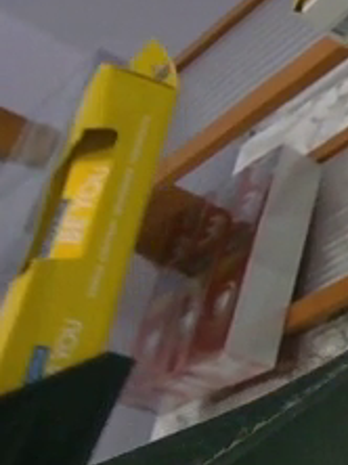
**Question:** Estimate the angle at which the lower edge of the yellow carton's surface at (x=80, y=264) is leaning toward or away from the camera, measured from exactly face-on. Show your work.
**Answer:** Normal (right, down, forward): [0.16, -0.25, -0.96]
Result: 12 degrees toward.

